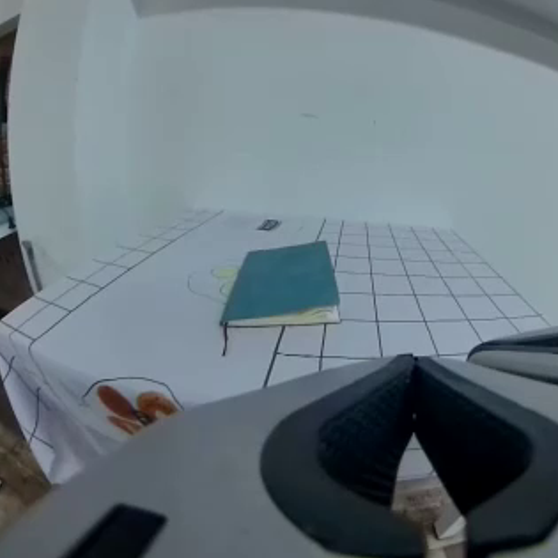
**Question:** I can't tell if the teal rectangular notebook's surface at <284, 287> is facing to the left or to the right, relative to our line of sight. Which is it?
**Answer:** left

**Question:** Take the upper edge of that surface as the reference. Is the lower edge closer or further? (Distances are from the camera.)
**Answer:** closer

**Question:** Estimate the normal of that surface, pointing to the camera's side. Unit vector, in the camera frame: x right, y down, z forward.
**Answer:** (-0.22, -0.85, -0.48)

